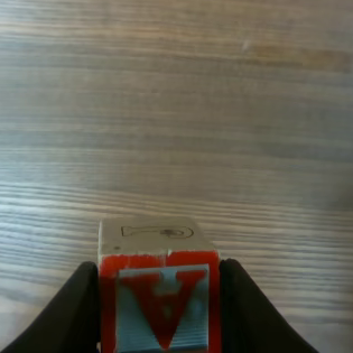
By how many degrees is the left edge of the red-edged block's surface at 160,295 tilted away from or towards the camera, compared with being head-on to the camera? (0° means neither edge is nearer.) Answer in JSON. {"direction": "towards", "degrees": 6}
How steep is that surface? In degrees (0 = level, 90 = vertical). 14 degrees.
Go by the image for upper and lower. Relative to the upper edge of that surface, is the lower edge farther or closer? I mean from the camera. Farther.
